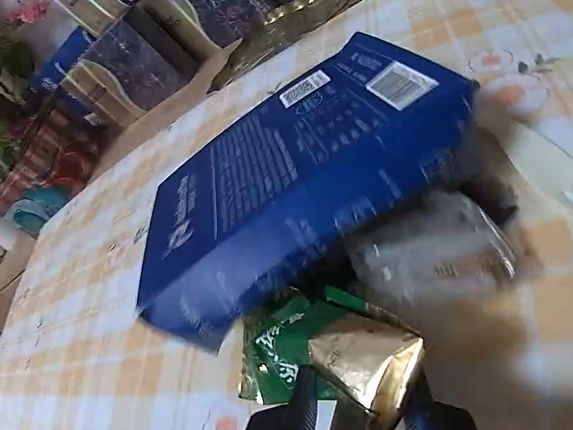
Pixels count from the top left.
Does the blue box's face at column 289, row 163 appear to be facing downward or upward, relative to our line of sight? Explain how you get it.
Normal (right, down, forward): (-0.56, -0.64, -0.53)
Result: up
